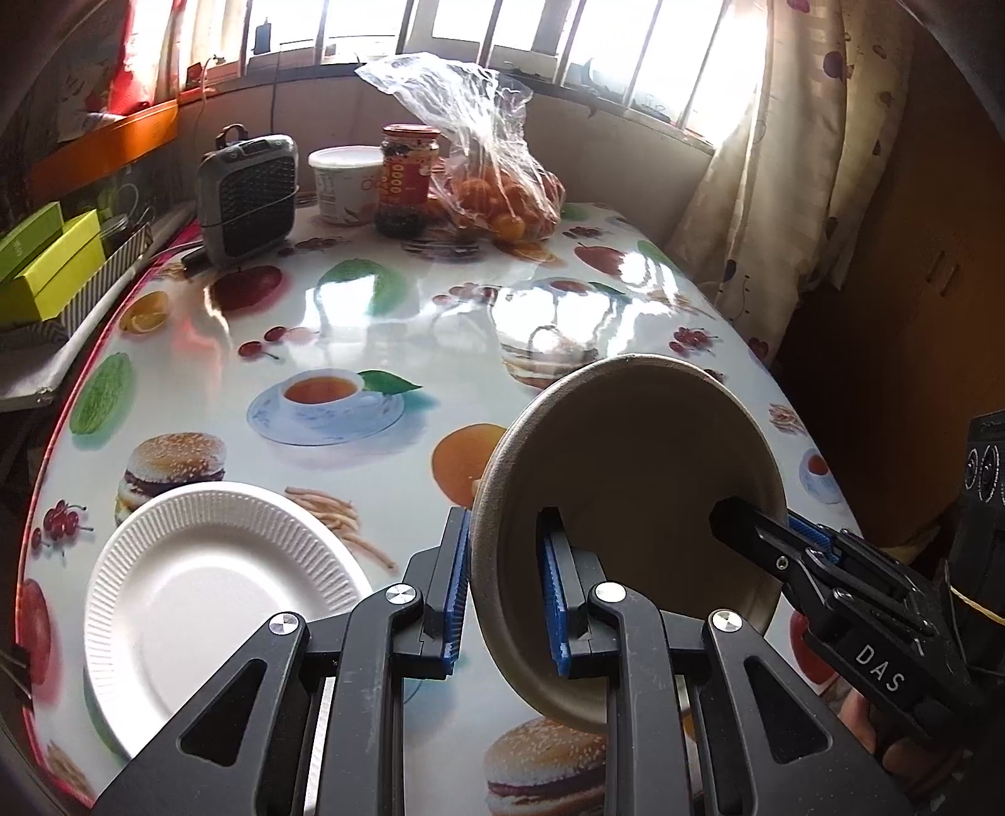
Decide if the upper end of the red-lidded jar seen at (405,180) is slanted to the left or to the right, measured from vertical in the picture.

to the right

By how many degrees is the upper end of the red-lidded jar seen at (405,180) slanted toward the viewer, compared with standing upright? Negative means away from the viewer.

-1

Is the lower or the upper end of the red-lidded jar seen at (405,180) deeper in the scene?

the lower end

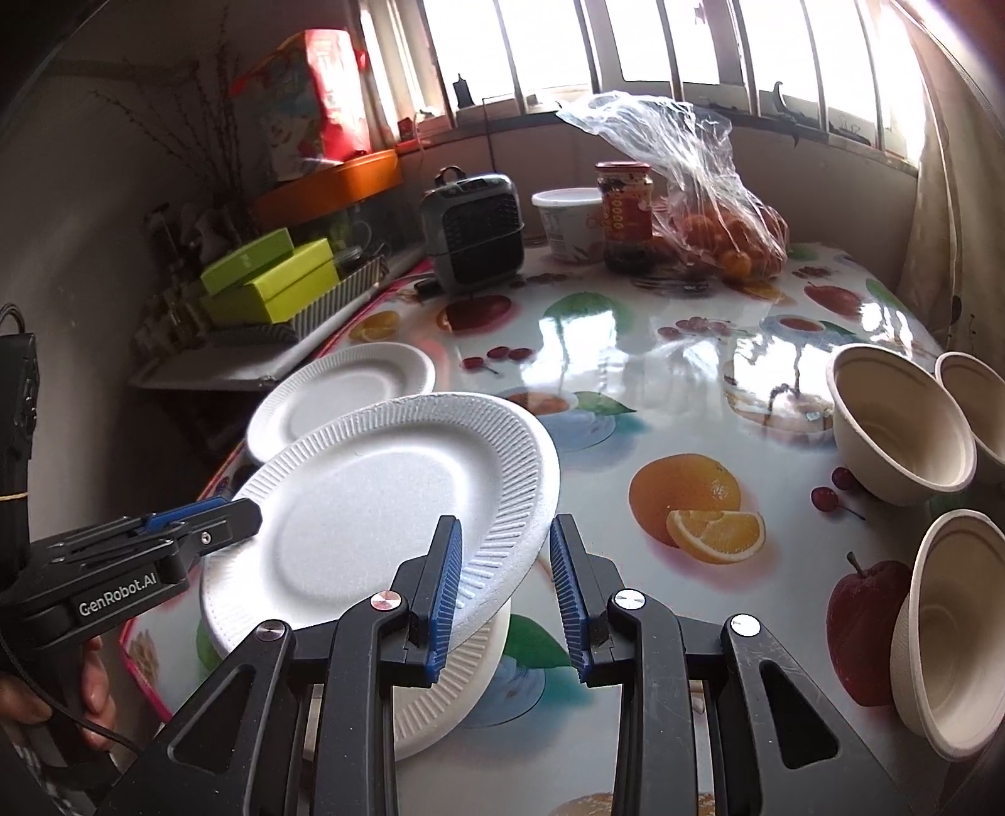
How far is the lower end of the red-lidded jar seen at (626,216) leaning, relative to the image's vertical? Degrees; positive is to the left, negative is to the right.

-2

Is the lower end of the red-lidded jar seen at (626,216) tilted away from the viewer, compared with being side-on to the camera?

yes

